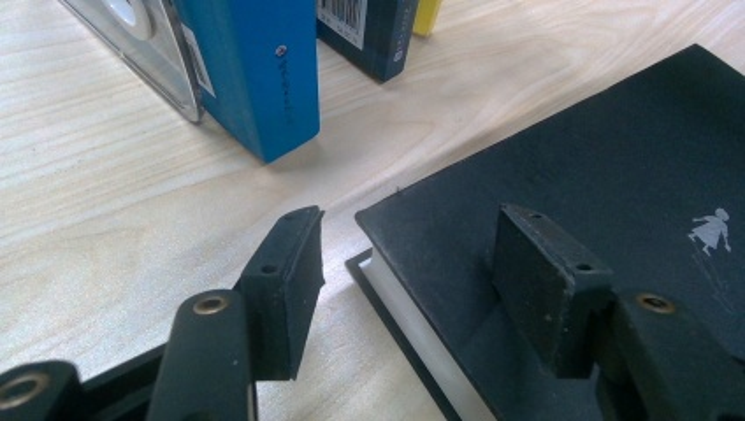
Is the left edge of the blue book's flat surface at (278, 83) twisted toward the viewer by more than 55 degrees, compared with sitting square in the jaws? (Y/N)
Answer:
N
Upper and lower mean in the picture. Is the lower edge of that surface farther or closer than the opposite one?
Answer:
Farther.
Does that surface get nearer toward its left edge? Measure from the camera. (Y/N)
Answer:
Y
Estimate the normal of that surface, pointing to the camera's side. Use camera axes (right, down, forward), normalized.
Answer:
x=0.61, y=0.73, z=-0.31
